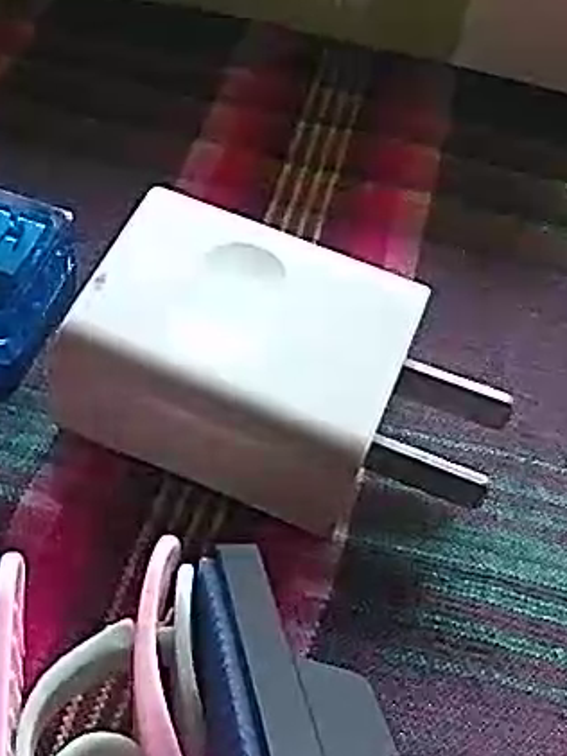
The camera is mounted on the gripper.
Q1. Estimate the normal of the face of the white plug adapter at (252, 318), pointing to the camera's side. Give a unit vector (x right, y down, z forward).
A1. x=0.15, y=-0.56, z=-0.81

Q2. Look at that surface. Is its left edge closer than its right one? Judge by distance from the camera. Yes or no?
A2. yes

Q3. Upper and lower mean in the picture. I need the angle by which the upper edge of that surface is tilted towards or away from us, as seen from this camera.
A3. 38 degrees away from us

